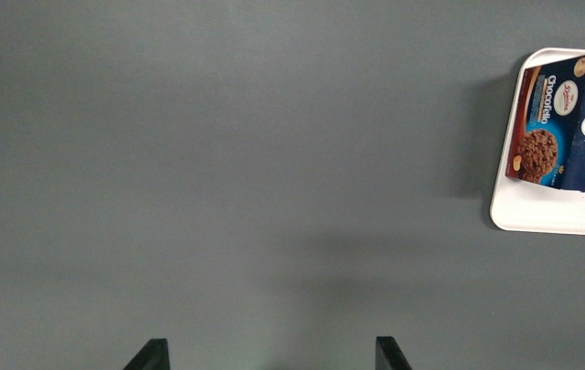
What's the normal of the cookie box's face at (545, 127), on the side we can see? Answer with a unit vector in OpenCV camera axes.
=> (-1.00, -0.01, -0.05)
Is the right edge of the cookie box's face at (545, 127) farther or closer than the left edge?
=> Closer
